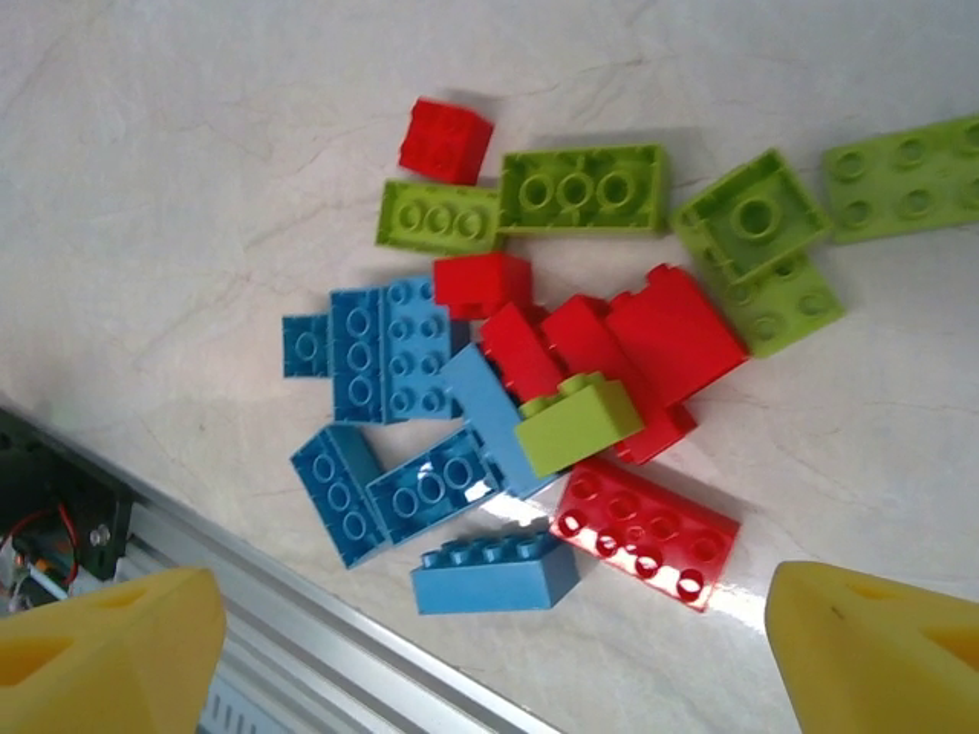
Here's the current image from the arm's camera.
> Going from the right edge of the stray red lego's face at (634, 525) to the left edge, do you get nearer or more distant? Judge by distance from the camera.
More distant
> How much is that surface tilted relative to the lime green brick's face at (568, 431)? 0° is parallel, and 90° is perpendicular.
2°
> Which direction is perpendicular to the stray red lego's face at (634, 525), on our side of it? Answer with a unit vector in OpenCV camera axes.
[-0.47, 0.05, -0.88]
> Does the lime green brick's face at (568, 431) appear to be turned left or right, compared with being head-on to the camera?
Left
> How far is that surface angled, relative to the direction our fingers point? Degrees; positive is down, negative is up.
-26
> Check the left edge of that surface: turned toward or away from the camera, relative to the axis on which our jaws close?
Away from the camera
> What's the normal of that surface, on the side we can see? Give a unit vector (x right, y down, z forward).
[-0.49, 0.01, -0.87]
